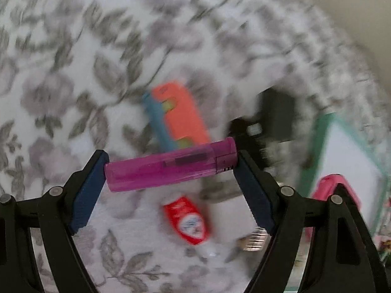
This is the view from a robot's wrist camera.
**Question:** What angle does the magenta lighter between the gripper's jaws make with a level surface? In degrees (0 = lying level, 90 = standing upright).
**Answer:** 9 degrees

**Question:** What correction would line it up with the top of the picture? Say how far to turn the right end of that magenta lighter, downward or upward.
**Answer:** Turn it 13 degrees down

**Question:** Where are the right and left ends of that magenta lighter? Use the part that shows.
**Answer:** 237,151 and 106,180

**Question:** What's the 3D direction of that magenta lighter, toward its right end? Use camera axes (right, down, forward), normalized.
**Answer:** x=0.97, y=-0.24, z=0.09

